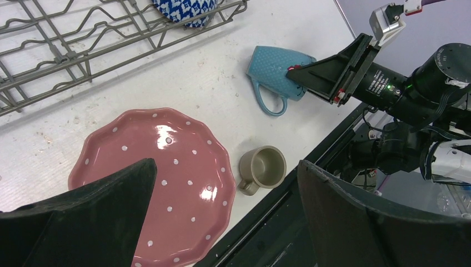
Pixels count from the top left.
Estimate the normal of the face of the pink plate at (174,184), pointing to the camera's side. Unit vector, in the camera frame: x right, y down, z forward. [0.52, -0.26, -0.81]
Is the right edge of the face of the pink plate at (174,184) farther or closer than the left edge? Farther
